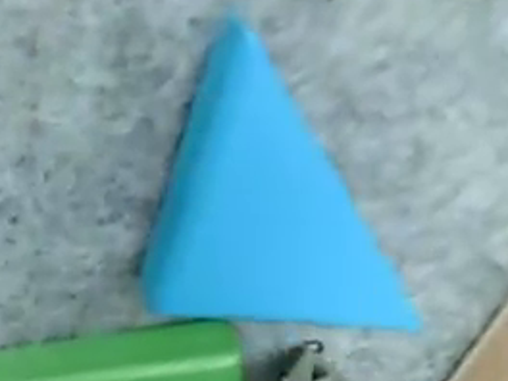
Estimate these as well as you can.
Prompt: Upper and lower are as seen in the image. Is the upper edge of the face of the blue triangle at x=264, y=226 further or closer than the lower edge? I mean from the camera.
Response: Closer

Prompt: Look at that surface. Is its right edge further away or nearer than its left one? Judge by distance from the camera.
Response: Further away

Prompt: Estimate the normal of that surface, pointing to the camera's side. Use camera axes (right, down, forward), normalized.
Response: x=0.29, y=0.51, z=-0.81

